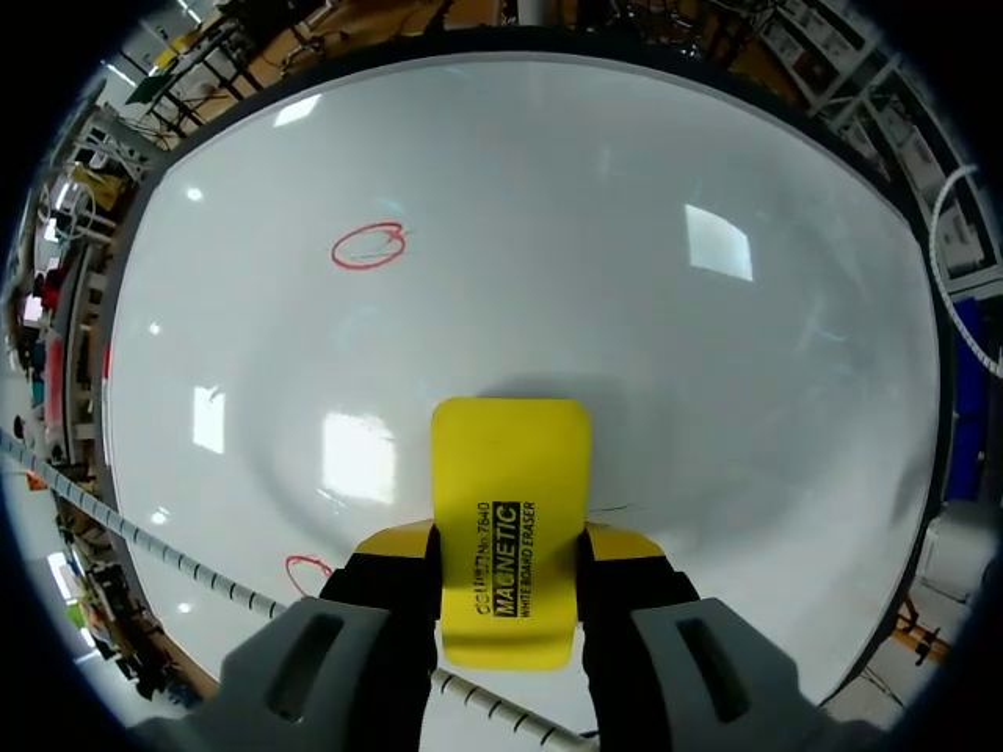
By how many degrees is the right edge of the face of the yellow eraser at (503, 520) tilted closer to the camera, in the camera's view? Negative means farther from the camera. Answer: 0
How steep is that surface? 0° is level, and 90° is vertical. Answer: 7°
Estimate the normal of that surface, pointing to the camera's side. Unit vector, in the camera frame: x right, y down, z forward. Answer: [-0.01, -0.15, -0.99]
